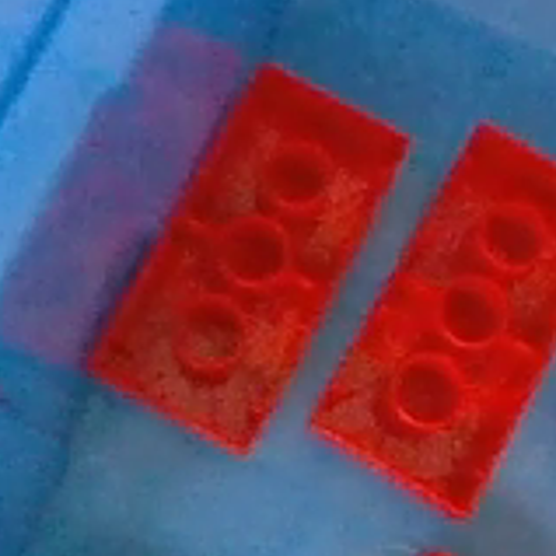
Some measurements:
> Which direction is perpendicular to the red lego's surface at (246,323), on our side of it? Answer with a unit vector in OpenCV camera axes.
(0.11, -0.12, -0.99)
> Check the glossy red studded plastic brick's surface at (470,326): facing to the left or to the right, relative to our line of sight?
right
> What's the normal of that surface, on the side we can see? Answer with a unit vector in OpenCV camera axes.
(0.12, -0.04, -0.99)
